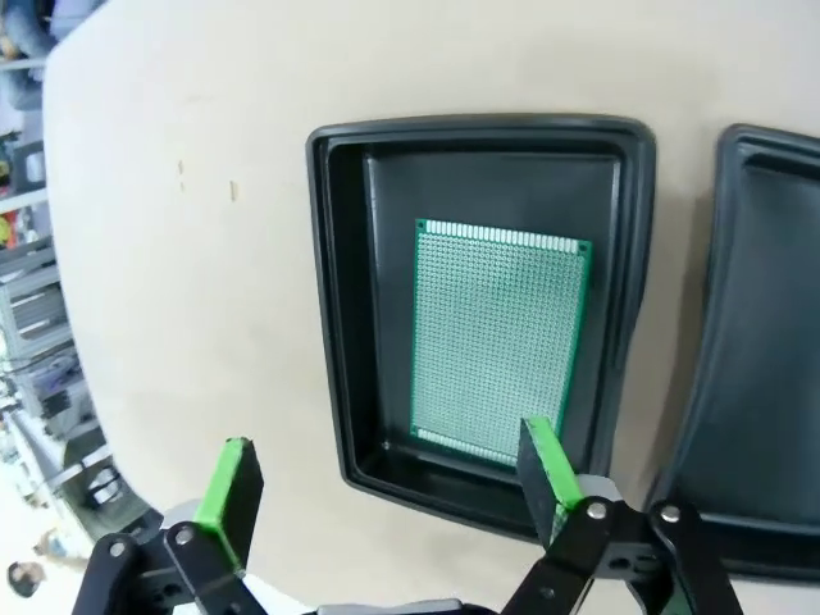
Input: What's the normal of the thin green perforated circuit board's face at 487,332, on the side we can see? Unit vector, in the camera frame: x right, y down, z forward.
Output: (-0.47, 0.32, -0.82)
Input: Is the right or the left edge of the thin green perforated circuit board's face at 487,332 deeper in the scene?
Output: Left
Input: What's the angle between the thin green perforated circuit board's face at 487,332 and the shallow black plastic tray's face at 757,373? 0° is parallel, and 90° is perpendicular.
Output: 1 deg
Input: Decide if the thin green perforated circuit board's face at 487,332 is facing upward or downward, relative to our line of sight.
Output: Down
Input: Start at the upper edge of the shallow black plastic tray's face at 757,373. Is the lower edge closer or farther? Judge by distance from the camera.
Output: Farther
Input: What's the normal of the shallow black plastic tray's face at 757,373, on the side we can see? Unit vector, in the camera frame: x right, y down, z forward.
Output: (-0.46, 0.31, -0.83)
